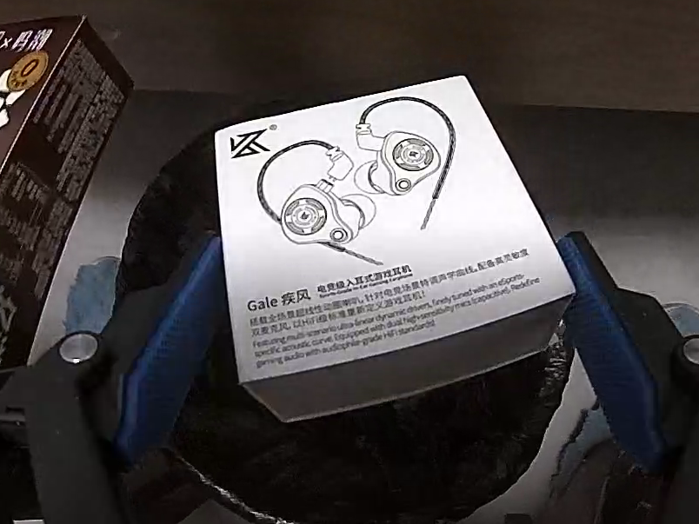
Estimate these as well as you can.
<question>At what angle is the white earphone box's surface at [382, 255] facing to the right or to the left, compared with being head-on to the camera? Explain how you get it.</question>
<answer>Normal (right, down, forward): (-0.13, -0.44, -0.89)
Result: to the left by 5 deg</answer>
